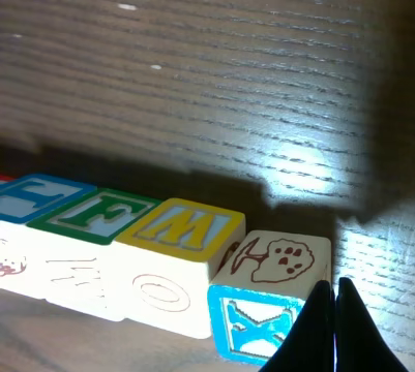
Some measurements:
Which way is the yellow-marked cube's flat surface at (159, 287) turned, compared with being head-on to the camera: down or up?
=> down
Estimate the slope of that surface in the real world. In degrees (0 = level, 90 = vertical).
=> 1°
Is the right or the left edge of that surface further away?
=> left
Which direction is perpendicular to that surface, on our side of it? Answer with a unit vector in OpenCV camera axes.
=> [-0.48, 0.37, -0.79]
